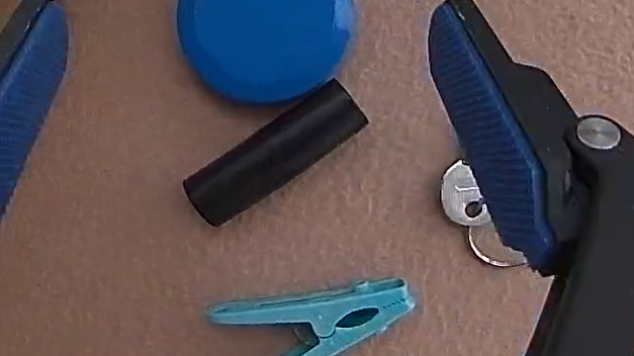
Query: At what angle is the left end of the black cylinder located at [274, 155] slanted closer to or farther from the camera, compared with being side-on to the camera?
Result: 8 degrees farther
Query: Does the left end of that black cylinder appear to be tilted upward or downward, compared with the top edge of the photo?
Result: down
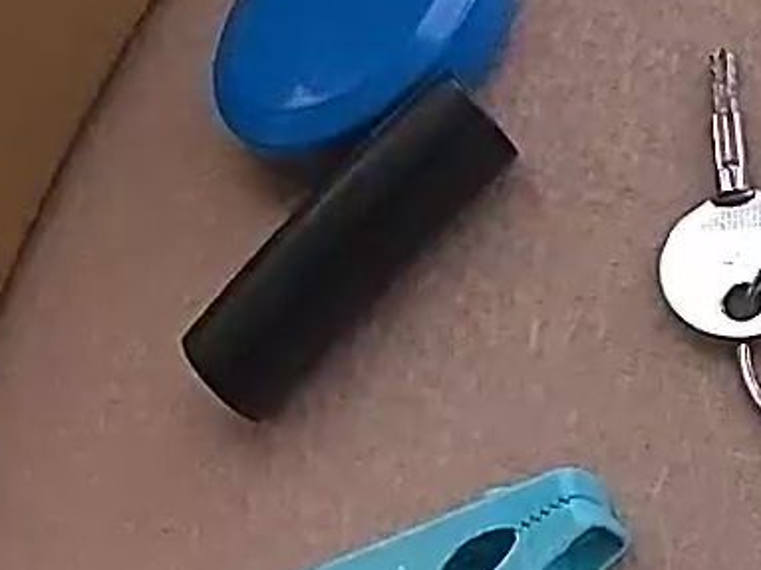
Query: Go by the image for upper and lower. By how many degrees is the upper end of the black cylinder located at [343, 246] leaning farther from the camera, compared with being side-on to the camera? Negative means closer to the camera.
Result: -8
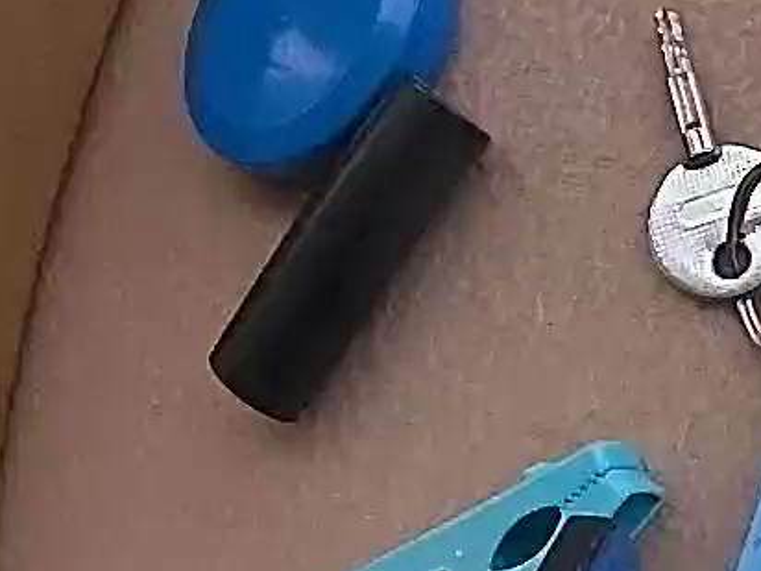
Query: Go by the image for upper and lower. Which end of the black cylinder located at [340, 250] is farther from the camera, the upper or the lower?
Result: lower
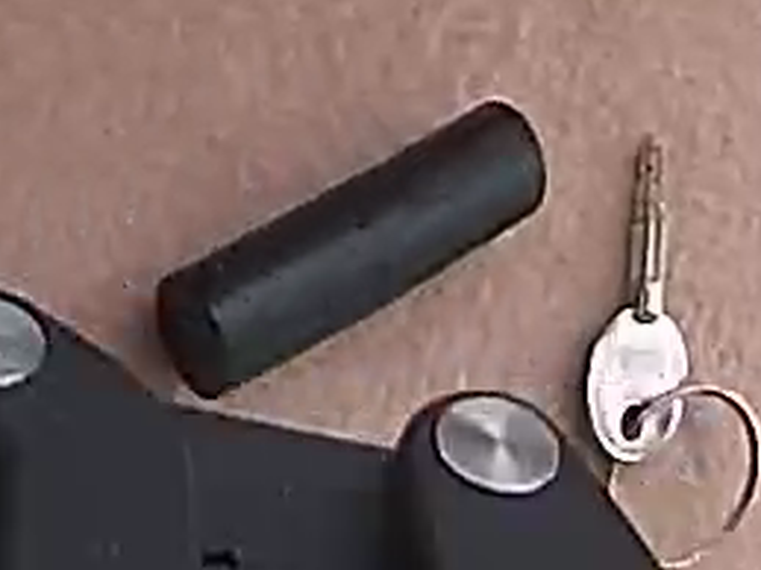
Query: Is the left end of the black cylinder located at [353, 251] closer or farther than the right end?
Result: closer
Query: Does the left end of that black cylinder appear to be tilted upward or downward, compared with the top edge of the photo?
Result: down
